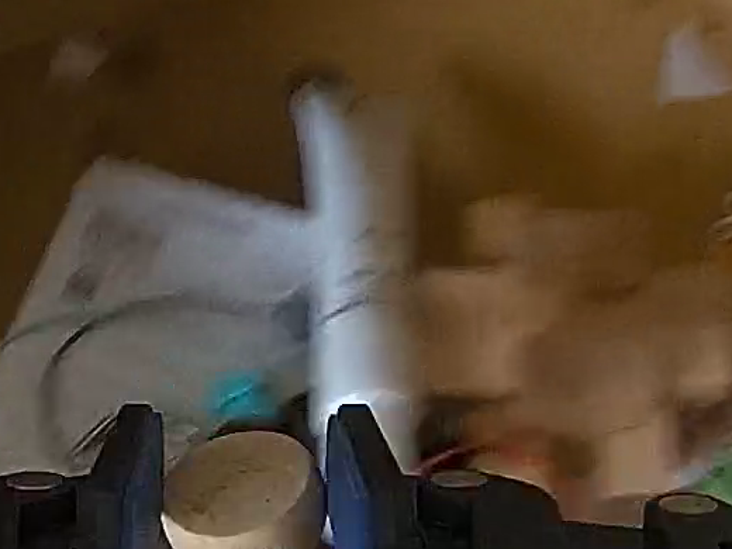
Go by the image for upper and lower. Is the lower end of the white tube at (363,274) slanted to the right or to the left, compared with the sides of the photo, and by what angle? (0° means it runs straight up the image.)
1° to the right
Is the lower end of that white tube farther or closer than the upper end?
closer
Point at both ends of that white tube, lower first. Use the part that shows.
(364,470) and (359,77)
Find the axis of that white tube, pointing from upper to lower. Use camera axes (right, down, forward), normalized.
(0.01, 0.79, -0.61)
